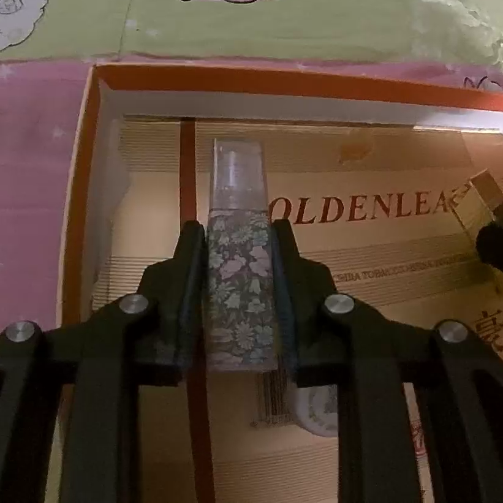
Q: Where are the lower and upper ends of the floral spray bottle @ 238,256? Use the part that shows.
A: 240,373 and 237,137
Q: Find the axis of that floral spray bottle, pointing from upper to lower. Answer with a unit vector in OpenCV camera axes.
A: [0.03, 0.93, -0.36]
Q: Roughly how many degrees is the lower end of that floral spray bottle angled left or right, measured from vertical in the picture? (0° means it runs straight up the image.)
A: 1° right
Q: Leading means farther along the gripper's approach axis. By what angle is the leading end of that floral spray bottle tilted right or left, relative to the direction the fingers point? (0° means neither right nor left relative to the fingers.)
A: 1° left
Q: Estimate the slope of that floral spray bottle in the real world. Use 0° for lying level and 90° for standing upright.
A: 5°
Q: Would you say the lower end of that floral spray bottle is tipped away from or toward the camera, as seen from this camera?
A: Toward the camera
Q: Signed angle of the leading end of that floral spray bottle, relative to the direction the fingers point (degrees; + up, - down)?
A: 36
